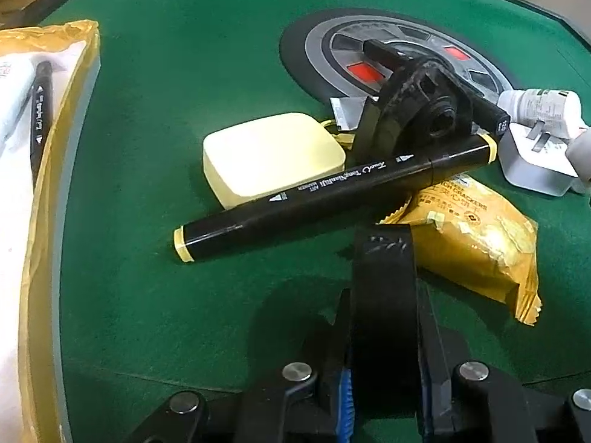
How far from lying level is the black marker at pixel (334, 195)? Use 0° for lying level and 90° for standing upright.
13°.
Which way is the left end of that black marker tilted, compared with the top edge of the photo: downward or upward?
Down.
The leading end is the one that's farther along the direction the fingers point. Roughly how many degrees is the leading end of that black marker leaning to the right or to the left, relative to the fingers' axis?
71° right.
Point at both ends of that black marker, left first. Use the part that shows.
(174, 246) and (496, 147)
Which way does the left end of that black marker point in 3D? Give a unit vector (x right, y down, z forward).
x=-0.95, y=0.30, z=-0.02
